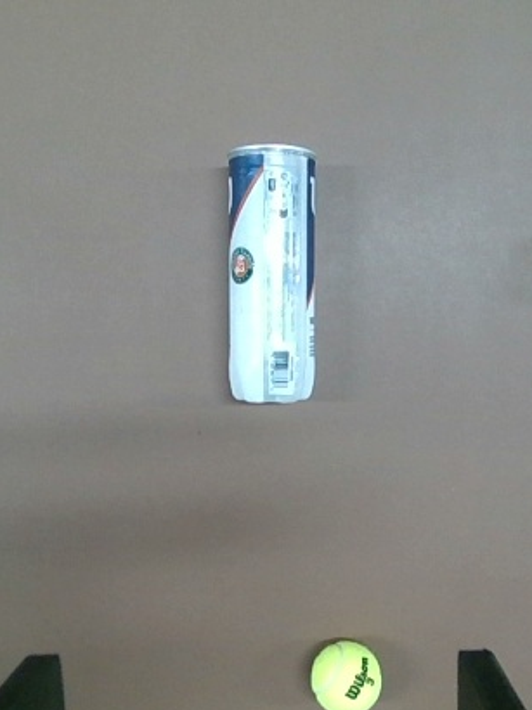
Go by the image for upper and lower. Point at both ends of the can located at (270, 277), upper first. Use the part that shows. (273, 144) and (268, 402)
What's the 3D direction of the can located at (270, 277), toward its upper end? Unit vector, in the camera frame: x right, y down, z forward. (0.02, -1.00, -0.06)
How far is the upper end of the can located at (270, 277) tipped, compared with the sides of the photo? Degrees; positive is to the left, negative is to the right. -1
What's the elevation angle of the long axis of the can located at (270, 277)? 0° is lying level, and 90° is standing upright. 1 degree
